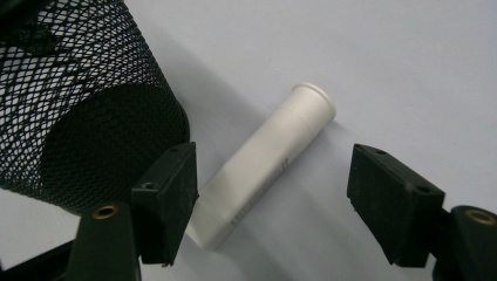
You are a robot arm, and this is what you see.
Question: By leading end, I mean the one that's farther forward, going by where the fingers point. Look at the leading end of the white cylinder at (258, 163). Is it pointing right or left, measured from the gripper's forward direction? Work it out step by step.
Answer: Ends: upper (324, 92); lower (190, 237)
Axis, lower to upper (right, down, forward): [0.68, -0.70, 0.24]
Fingers: [-0.01, -0.31, 0.95]
Result: Right

